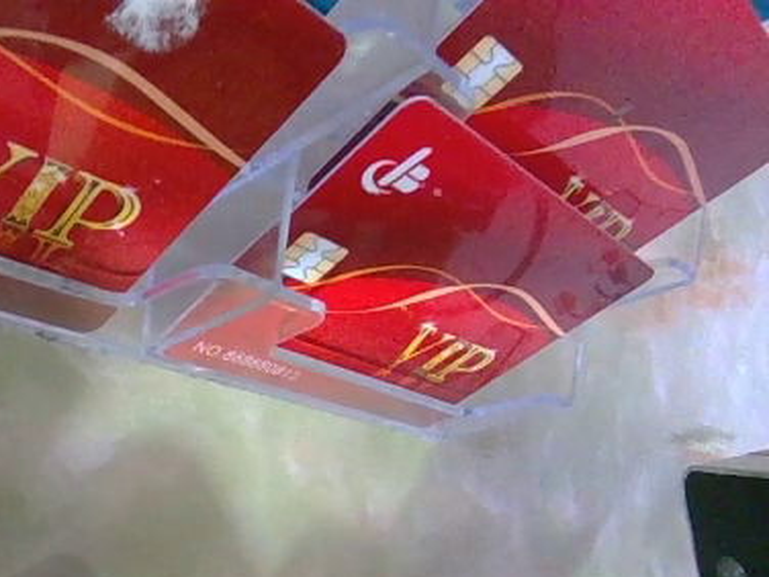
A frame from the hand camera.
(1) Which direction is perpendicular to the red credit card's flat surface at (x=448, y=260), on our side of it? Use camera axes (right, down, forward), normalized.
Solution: (0.39, 0.75, -0.53)
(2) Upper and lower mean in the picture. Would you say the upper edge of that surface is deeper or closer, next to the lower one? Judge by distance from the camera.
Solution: Closer
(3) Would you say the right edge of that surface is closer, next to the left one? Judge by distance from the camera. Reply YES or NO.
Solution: NO
